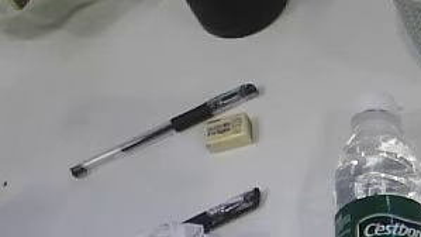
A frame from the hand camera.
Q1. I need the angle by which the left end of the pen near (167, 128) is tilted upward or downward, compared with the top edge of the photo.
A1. 25 deg down

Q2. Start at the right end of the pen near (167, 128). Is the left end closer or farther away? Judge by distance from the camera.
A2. Farther away

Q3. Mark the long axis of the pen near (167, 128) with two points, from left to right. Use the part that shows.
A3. (71, 172) and (257, 87)

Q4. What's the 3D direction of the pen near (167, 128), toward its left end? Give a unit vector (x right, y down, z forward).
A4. (-0.87, 0.44, 0.23)

